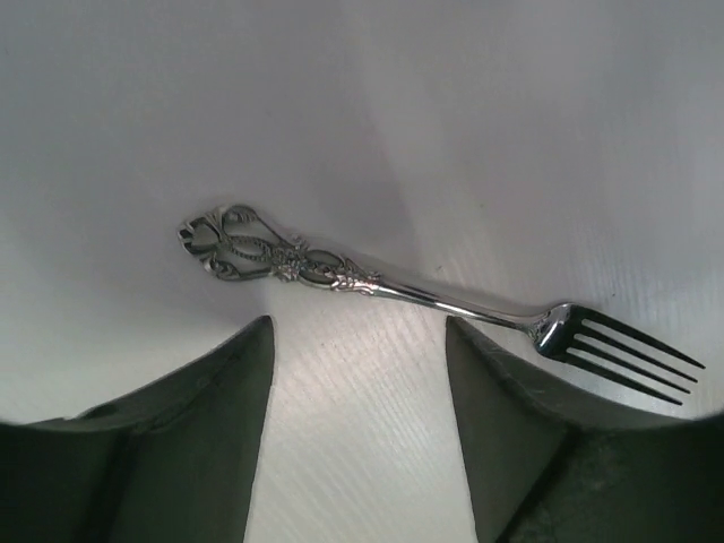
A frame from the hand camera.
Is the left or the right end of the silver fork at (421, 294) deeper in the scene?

right

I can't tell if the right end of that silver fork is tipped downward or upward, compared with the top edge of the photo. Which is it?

down

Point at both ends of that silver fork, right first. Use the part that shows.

(702, 373) and (179, 227)

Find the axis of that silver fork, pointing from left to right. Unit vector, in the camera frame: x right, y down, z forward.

(0.91, 0.26, 0.34)

